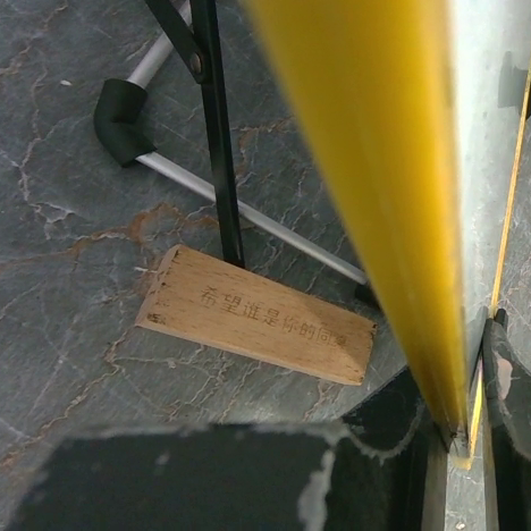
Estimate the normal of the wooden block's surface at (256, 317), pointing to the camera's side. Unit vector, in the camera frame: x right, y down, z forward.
(0.33, -0.03, -0.94)

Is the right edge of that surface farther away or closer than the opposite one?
Farther away.

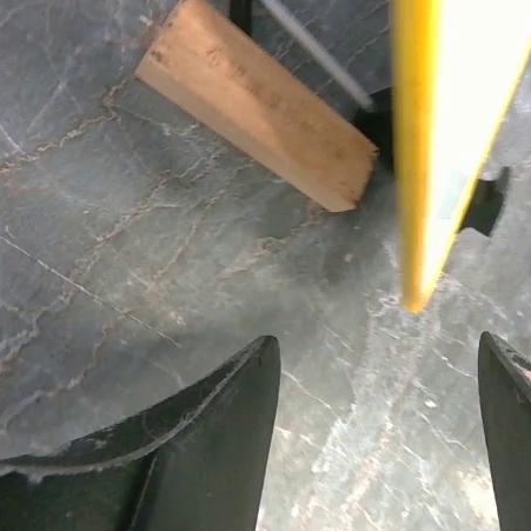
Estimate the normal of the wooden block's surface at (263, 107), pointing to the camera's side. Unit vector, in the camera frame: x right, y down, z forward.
(0.43, 0.03, -0.90)

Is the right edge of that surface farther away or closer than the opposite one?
Farther away.

